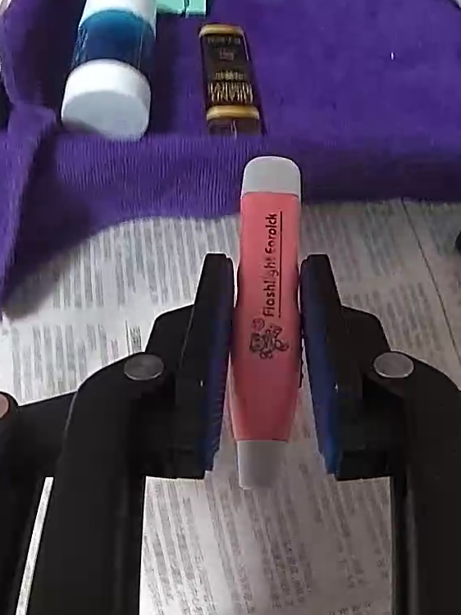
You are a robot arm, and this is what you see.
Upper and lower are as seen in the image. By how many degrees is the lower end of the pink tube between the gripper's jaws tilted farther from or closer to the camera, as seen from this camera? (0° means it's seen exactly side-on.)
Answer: Closer by 7 degrees
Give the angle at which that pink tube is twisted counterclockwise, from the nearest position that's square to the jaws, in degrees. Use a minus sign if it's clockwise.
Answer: -3
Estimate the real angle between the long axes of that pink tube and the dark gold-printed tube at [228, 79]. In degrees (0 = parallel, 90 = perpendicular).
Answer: 14 degrees
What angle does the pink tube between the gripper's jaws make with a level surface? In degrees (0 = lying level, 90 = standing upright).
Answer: 12 degrees
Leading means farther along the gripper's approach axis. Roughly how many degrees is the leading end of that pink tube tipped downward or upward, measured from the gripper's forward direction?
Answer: Up by 47 degrees
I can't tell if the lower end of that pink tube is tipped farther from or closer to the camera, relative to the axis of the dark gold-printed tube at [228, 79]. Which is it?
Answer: Farther
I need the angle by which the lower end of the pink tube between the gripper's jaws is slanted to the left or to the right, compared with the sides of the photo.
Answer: Left by 3 degrees
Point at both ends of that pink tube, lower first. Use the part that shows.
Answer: [259, 488] and [274, 156]
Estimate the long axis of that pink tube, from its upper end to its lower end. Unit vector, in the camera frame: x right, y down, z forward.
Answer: (-0.06, 0.99, -0.14)
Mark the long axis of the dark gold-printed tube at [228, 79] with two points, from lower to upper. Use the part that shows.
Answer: [235, 137] and [221, 21]
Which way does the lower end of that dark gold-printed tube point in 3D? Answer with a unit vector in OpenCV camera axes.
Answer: (0.10, 0.94, -0.32)
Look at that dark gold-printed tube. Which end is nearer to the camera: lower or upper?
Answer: Lower
